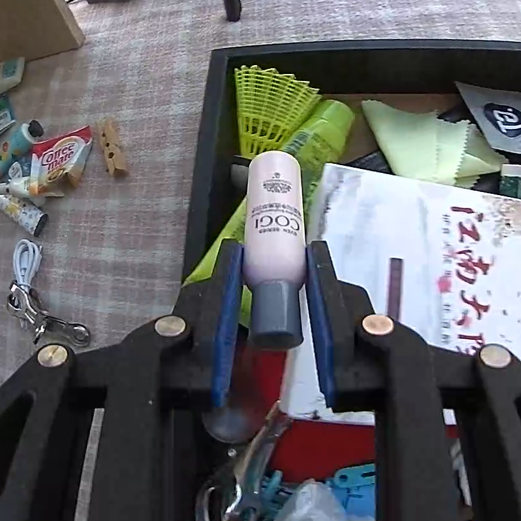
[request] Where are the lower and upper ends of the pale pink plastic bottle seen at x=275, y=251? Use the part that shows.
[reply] x=272, y=351 and x=277, y=150
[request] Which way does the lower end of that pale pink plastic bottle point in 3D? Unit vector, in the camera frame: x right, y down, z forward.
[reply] (-0.04, 0.93, -0.35)
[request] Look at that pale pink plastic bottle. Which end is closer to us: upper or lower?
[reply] the lower end
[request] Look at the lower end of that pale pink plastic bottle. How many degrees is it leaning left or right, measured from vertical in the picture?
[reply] left by 1 deg
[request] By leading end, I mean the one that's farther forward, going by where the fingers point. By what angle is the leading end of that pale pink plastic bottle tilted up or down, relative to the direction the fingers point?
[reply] up by 38 deg
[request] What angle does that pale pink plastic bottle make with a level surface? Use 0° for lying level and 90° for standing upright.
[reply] 12 deg
